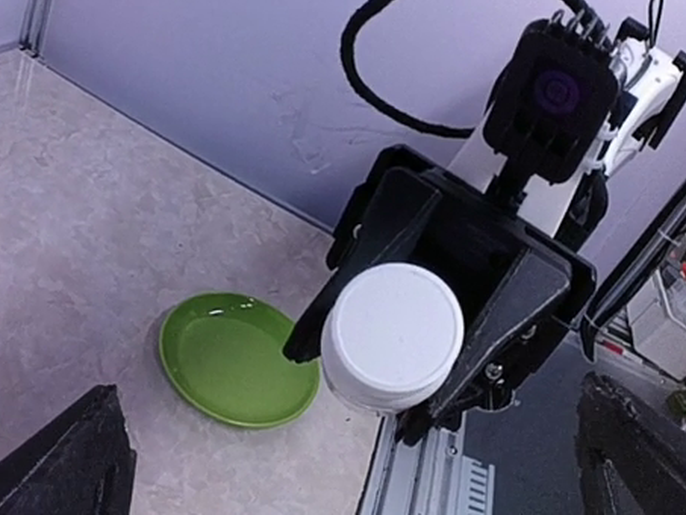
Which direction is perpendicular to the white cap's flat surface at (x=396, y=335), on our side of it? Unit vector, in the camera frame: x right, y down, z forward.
[0.02, -0.34, -0.94]
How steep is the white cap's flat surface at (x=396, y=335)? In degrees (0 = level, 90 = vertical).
38°.
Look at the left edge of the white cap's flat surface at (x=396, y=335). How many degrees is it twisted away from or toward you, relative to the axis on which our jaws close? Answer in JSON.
{"direction": "toward", "degrees": 2}
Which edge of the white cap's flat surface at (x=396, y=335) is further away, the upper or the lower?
The upper edge.
